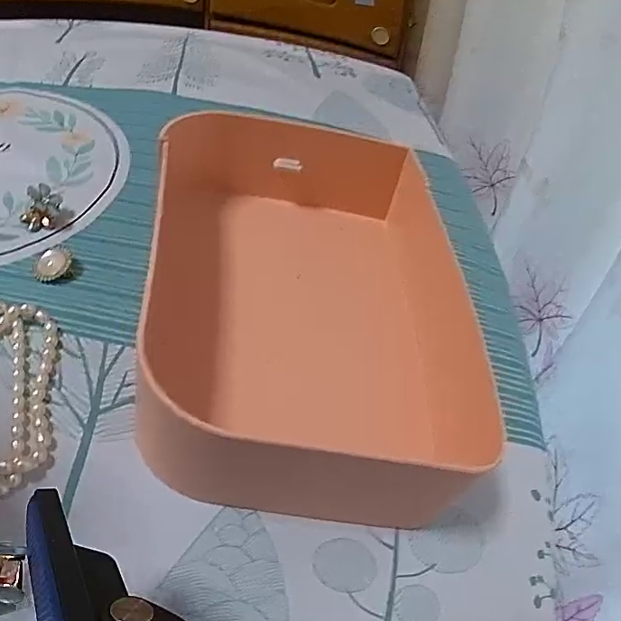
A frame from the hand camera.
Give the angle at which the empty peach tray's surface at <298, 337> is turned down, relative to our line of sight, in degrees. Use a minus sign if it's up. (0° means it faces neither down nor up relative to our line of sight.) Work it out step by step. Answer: Normal (right, down, forward): (0.29, -0.67, -0.69)
Result: -41
